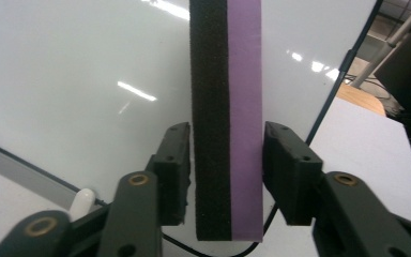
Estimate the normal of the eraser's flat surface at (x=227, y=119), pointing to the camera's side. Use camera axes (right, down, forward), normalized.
(0.01, 0.11, -0.99)

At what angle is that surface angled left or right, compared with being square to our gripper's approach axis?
1 deg right

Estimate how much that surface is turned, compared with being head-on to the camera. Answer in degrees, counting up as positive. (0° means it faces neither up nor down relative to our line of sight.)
-4

